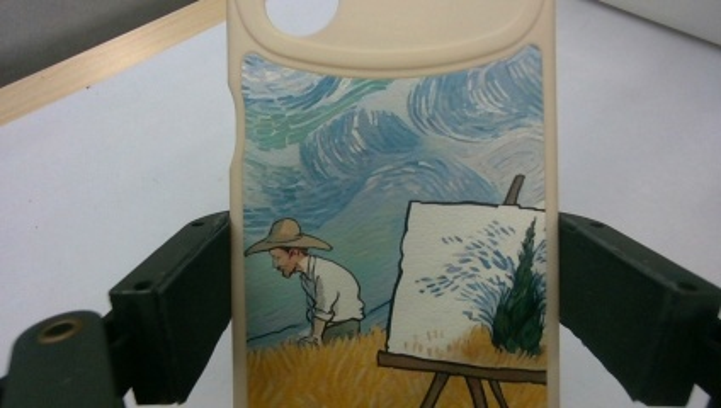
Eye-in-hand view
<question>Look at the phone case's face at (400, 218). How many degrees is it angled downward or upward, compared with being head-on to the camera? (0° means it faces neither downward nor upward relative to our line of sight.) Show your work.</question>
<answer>Normal (right, down, forward): x=0.00, y=-0.04, z=-1.00
Result: 0 degrees.</answer>
